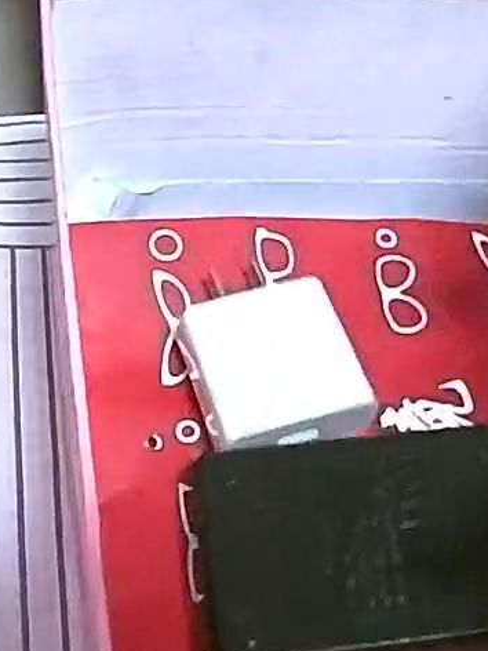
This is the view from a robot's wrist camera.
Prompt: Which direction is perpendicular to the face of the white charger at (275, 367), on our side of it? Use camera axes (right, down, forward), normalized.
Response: (0.11, -0.59, -0.80)

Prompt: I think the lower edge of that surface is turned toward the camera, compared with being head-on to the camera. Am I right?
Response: Yes

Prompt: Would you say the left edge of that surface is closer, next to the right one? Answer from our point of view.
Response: Yes

